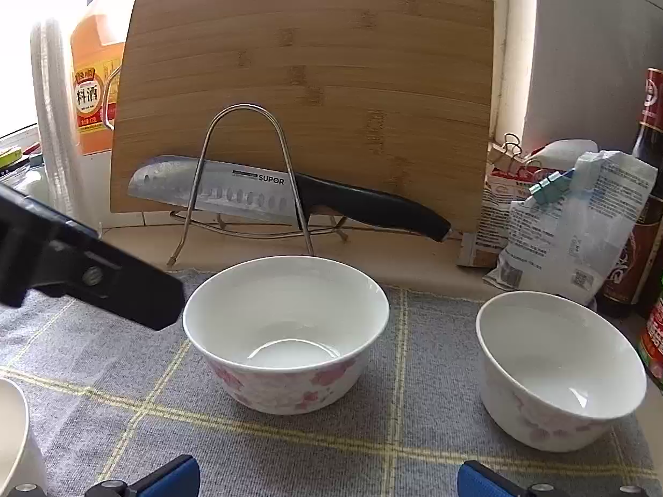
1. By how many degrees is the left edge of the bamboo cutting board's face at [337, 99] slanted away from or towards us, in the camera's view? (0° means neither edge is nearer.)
Away by 7 degrees.
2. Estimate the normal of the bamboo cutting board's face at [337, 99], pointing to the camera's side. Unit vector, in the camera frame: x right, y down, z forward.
[-0.13, 0.10, -0.99]
